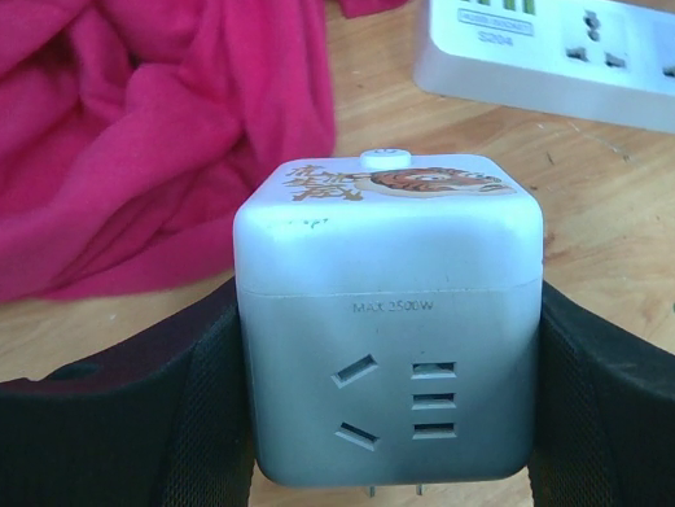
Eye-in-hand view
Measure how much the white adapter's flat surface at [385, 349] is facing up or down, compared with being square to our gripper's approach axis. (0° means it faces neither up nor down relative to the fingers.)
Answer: Up by 39 deg
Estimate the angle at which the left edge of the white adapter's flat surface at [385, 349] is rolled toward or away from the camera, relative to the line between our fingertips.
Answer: Toward by 3 deg
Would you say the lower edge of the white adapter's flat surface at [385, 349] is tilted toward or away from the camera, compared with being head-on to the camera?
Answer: Away
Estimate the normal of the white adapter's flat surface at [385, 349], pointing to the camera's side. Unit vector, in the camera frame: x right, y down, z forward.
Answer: (-0.07, 0.29, -0.96)
